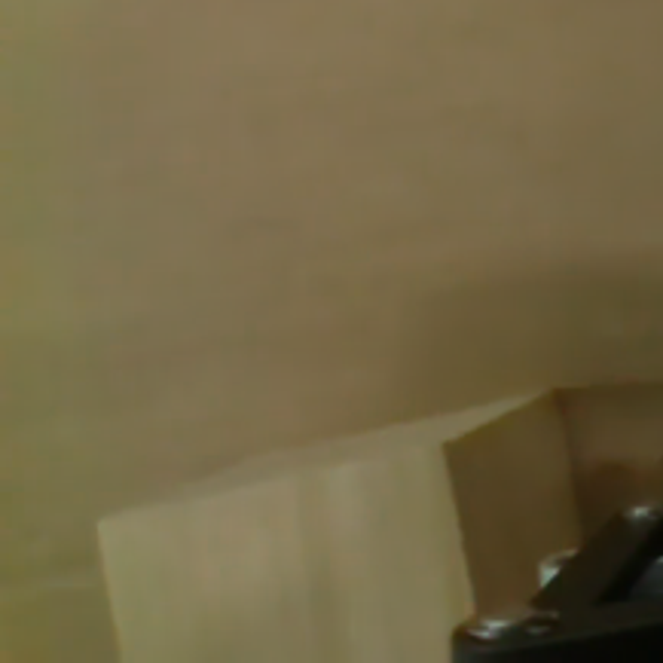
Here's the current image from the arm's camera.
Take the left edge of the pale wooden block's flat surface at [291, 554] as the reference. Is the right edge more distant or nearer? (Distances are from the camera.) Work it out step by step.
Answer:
Normal (right, down, forward): [-0.43, 0.05, -0.90]
Result: Nearer.
